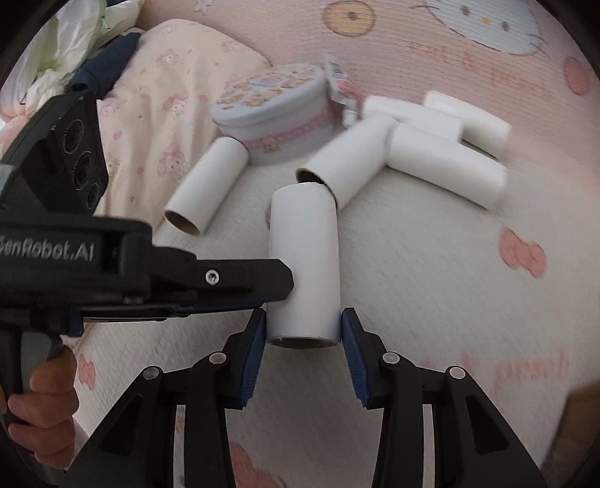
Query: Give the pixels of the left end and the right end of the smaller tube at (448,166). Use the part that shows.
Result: (390,143) and (503,195)
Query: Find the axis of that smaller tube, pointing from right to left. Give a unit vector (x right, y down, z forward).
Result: [-0.81, -0.42, 0.42]
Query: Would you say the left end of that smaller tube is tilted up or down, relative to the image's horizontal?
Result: up
